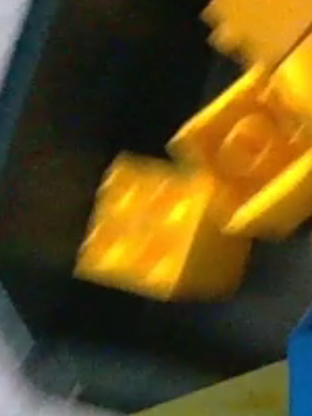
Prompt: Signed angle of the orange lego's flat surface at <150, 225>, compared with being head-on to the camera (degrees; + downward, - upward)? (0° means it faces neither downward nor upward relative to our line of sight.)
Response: -6

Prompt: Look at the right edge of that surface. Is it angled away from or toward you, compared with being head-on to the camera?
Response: Toward

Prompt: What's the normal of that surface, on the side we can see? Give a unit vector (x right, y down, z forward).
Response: x=-0.51, y=-0.11, z=-0.85

